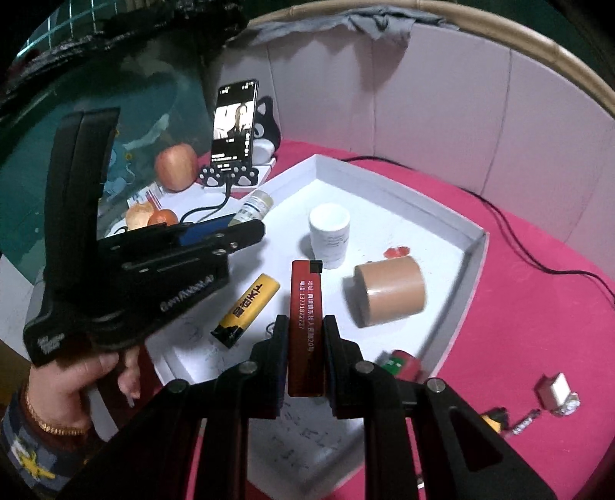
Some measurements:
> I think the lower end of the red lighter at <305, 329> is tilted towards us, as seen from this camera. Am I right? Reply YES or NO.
YES
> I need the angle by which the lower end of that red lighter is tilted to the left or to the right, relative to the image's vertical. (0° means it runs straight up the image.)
1° to the right
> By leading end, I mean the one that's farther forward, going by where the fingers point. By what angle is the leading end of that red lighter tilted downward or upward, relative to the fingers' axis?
37° upward
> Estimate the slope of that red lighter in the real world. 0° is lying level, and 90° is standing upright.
0°
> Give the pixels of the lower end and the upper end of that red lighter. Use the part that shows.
<307, 397> and <304, 260>
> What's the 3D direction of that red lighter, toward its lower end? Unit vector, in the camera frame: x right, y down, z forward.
(0.03, 0.76, -0.64)
